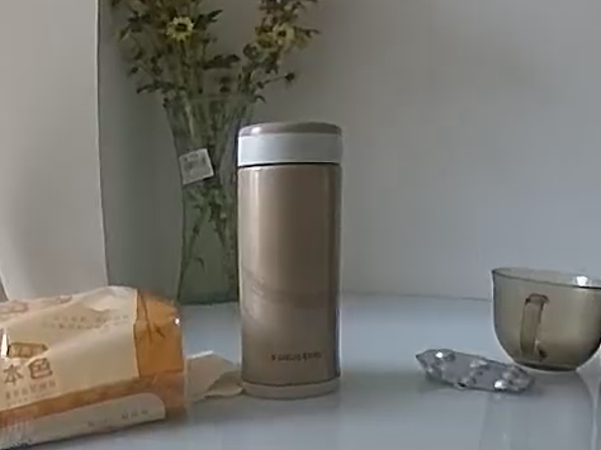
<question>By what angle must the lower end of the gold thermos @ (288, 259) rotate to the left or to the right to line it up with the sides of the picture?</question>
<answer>turn it to the left by 2 degrees</answer>
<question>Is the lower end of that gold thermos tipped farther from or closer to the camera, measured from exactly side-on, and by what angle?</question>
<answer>farther from the camera by 4 degrees</answer>
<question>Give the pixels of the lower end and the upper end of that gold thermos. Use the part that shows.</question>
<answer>(294, 399) and (285, 122)</answer>
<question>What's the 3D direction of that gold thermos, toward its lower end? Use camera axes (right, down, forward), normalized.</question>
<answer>(0.04, 1.00, 0.02)</answer>
